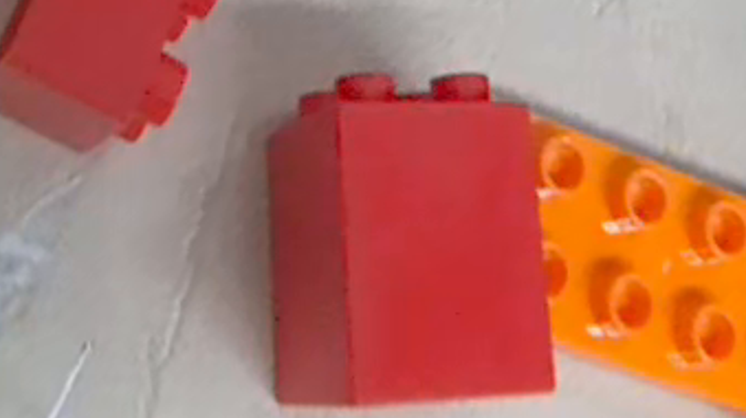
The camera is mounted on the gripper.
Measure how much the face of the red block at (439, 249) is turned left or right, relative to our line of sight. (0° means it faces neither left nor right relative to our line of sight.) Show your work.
Normal (right, down, forward): x=0.39, y=-0.10, z=-0.92
Result: right by 25°

